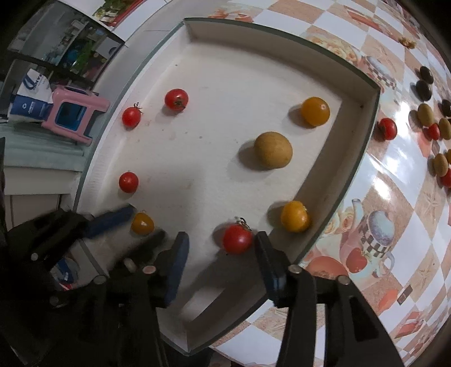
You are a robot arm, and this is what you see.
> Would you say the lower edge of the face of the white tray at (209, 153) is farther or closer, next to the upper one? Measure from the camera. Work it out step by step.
Normal (right, down, forward): [-0.25, -0.07, -0.97]
Result: Closer
